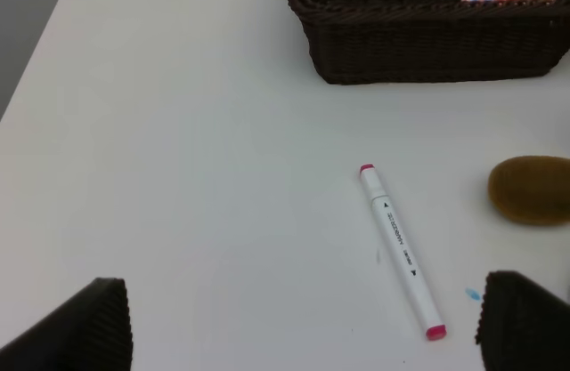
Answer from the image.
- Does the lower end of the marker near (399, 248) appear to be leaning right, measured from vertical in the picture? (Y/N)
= Y
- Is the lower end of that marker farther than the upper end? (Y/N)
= N
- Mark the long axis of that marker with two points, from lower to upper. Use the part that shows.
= (439, 339) and (364, 164)
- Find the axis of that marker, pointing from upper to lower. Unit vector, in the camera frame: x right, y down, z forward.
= (0.22, 0.77, -0.60)
